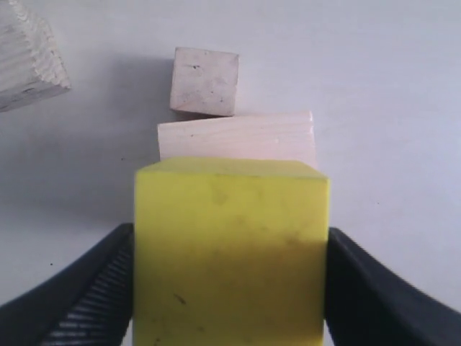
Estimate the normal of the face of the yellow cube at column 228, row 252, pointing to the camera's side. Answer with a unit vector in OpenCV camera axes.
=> (0.00, 0.12, -0.99)
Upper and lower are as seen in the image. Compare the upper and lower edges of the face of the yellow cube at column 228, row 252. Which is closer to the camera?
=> Upper.
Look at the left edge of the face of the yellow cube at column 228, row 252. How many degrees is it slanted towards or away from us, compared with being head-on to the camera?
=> 0 degrees.
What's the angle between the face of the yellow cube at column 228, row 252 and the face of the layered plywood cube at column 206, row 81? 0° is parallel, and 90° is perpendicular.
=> 6 degrees.
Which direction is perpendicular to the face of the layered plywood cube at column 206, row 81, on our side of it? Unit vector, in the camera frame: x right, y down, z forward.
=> (0.08, 0.06, -0.99)
